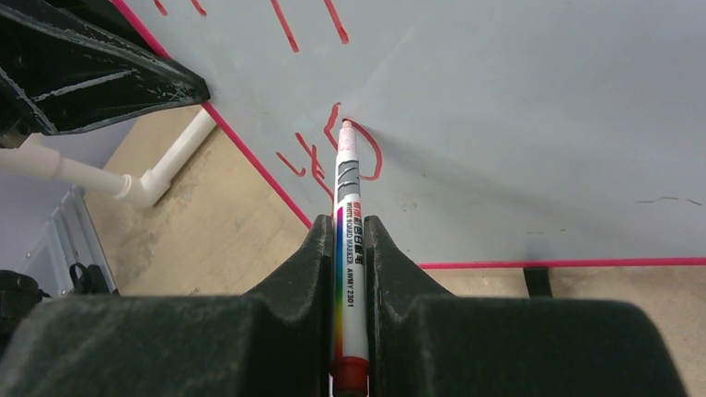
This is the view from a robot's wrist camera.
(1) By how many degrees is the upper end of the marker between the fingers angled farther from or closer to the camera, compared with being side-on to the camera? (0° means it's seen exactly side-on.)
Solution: 52 deg farther from the camera.
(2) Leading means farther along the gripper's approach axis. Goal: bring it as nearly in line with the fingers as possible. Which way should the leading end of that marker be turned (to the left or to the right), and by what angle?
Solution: Turn it 1 deg to the right.
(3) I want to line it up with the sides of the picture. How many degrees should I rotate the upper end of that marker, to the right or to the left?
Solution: Turn it 1 deg to the right.
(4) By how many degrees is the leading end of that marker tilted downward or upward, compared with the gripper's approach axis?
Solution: 12 deg downward.
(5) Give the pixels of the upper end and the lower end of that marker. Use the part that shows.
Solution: <346, 121> and <350, 396>
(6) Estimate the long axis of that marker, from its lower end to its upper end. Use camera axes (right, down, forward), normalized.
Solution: x=-0.02, y=-0.60, z=0.80
